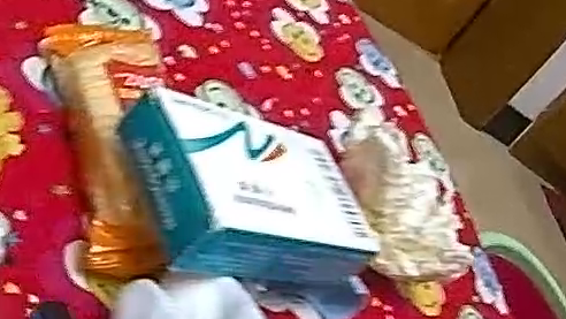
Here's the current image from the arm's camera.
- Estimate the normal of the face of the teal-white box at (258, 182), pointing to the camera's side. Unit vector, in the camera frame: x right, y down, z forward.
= (0.69, -0.62, -0.38)
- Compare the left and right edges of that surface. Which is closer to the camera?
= Left.
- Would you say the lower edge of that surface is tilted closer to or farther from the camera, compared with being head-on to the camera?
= Closer.
